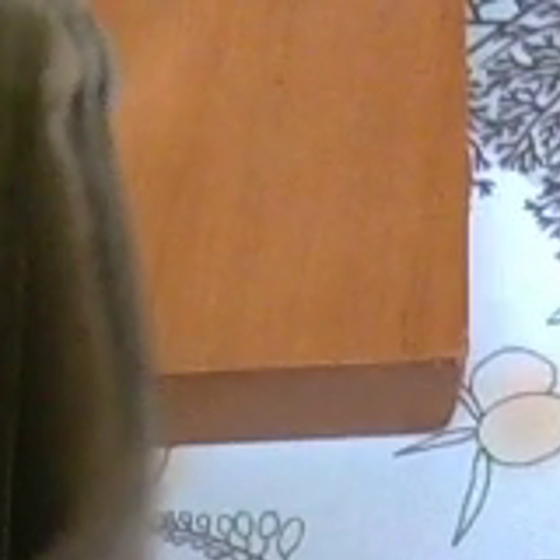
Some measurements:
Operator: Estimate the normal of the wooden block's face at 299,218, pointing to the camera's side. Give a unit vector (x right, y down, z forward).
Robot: [-0.03, -0.50, -0.86]
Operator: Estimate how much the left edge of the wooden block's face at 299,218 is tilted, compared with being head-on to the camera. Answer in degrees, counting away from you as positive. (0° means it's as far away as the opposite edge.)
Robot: 2
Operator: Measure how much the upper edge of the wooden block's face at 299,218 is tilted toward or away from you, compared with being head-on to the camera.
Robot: 32° away
